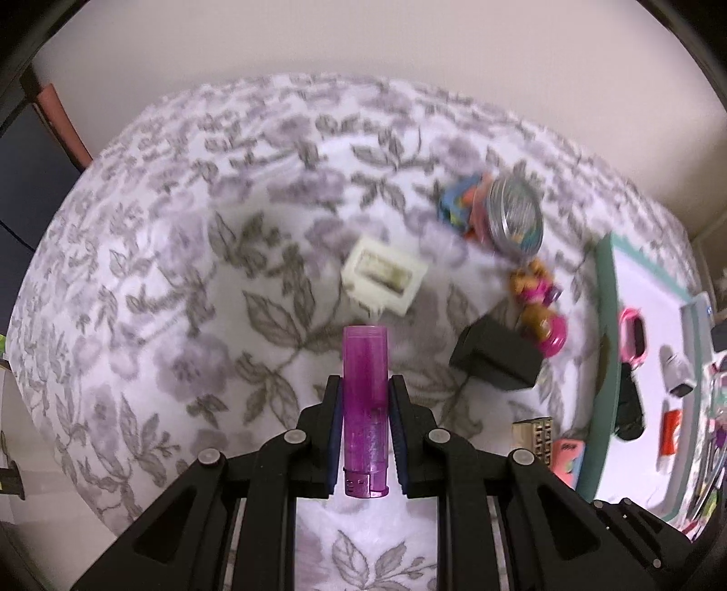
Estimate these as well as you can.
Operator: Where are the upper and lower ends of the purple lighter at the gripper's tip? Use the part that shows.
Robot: (x=365, y=325) and (x=365, y=498)
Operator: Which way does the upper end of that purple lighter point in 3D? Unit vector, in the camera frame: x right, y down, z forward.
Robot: x=0.00, y=-0.97, z=0.23
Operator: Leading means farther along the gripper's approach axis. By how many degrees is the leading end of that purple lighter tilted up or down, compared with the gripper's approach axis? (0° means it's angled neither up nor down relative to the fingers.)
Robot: 65 degrees up.
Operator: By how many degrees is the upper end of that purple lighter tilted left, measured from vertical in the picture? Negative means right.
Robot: 0
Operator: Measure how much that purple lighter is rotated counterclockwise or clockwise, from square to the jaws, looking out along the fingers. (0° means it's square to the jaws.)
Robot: 0 degrees.
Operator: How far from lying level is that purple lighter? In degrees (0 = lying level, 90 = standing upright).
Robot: 10 degrees.
